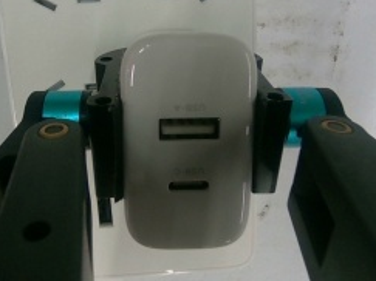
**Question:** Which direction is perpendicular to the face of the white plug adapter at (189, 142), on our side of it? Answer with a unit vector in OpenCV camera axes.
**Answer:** [0.11, 0.31, -0.94]

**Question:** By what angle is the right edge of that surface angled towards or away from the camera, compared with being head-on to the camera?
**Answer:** 7° away.

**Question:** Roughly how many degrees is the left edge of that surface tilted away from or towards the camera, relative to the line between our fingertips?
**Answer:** 0°.

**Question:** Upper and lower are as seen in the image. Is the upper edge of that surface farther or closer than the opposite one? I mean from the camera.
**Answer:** Closer.

